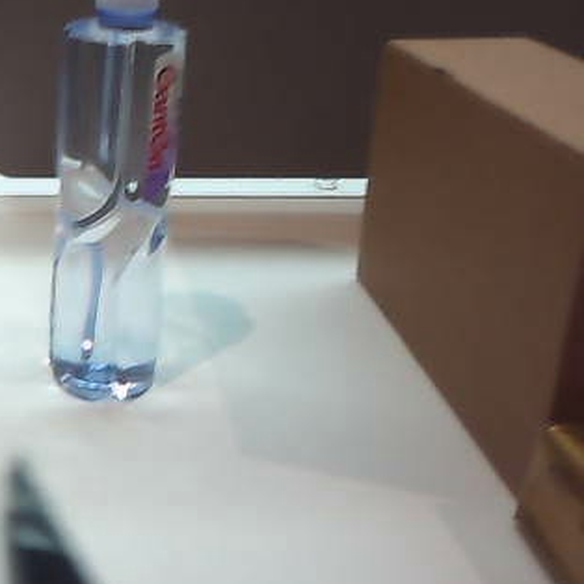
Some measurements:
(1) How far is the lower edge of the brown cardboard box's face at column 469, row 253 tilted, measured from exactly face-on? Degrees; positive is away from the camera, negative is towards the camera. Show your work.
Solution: Normal (right, down, forward): [-0.96, 0.03, -0.26]
Result: 5
